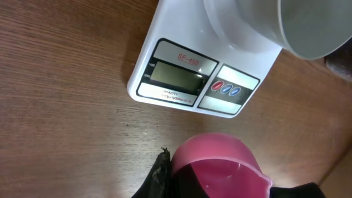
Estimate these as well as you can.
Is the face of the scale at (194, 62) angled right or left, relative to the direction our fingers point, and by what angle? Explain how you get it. Normal (right, down, forward): x=0.38, y=0.54, z=-0.75
Fingers: x=0.01, y=-0.44, z=0.90
Result: Right by 23°.
